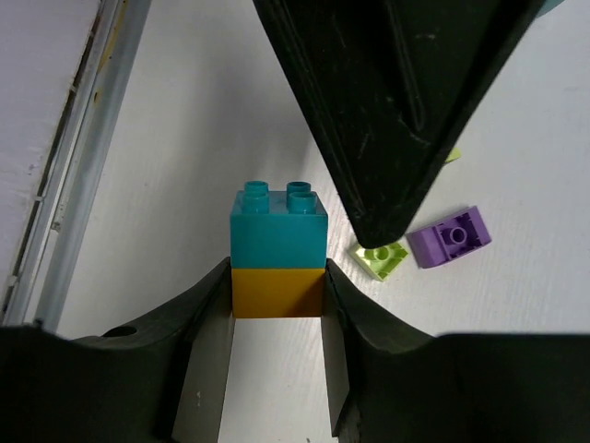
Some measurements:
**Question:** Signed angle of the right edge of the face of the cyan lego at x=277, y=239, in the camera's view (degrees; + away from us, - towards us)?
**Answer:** 3

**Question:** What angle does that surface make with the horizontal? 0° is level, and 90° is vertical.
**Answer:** 25°.

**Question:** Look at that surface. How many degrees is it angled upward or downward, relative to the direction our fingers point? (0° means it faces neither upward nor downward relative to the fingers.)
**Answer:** 31° up.

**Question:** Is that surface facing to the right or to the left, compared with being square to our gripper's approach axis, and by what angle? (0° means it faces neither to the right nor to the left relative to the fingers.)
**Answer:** 7° right.

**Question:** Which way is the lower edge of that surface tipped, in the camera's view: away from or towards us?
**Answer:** Away.

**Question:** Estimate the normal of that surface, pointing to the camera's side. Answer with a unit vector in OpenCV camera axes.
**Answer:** x=0.09, y=0.32, z=-0.94

